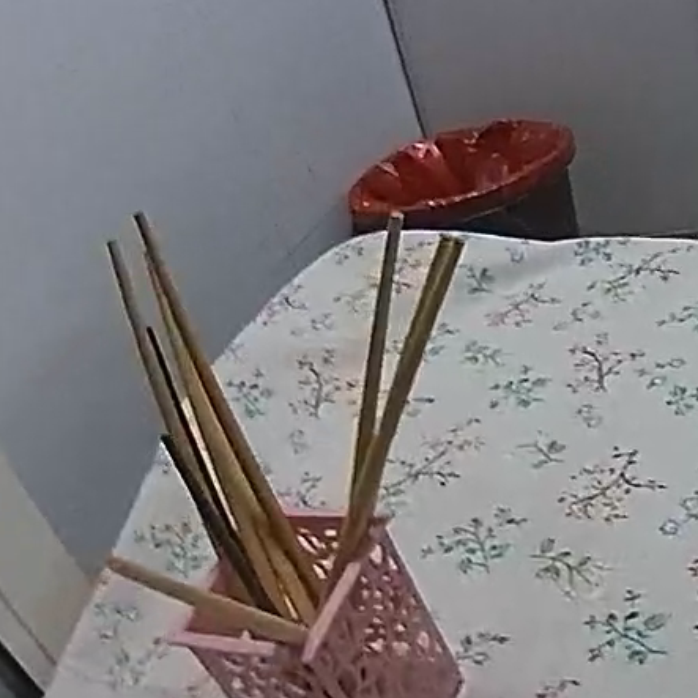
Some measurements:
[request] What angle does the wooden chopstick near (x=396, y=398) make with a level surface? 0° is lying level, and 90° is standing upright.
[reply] 50 deg
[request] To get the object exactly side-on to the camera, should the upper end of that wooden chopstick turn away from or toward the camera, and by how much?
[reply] Turn it 20 deg away from the camera
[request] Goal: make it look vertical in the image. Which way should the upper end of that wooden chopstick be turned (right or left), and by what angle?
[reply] Turn it 19 deg left
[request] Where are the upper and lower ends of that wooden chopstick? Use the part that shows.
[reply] (x=455, y=237) and (x=345, y=561)
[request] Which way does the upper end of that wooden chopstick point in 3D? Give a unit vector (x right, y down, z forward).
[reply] (0.29, -0.91, -0.30)
